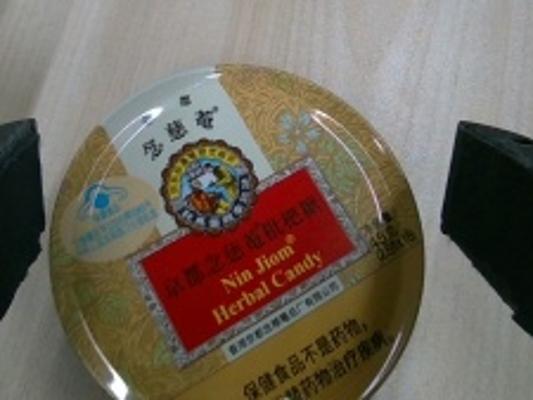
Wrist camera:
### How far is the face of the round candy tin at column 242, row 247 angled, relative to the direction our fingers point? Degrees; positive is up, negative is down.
33

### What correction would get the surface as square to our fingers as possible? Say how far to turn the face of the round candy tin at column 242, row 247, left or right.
Turn it 3° left.

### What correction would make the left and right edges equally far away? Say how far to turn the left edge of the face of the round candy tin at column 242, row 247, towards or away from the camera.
Turn it 7° away from the camera.

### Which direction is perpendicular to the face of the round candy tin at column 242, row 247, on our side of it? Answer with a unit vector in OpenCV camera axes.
x=0.16, y=-0.12, z=-0.98

